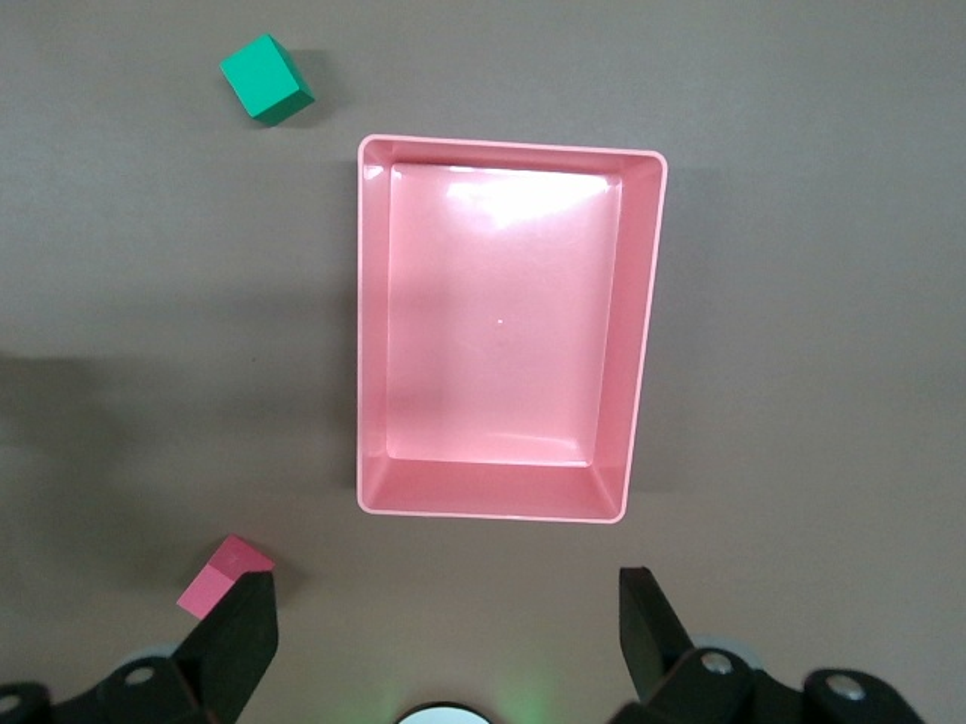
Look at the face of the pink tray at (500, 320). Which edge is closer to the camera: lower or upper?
The upper edge
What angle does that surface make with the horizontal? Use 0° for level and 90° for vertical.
1°
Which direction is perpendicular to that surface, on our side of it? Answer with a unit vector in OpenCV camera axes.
[-0.01, 0.25, -0.97]
